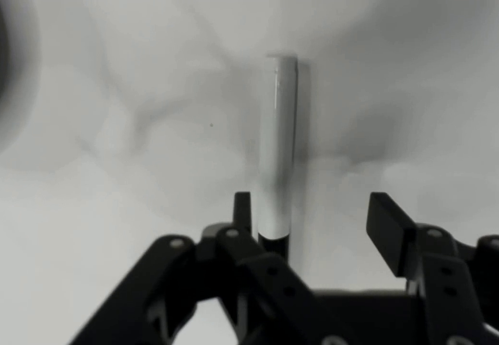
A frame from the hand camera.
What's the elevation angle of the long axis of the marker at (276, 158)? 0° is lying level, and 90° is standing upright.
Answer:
3 degrees
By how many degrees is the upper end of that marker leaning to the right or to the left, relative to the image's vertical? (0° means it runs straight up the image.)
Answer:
right by 3 degrees
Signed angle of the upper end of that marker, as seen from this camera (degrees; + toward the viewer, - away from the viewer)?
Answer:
16
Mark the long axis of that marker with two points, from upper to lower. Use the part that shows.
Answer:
(281, 55) and (271, 258)
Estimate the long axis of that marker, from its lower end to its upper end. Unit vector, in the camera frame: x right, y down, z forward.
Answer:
x=0.02, y=-0.96, z=-0.29
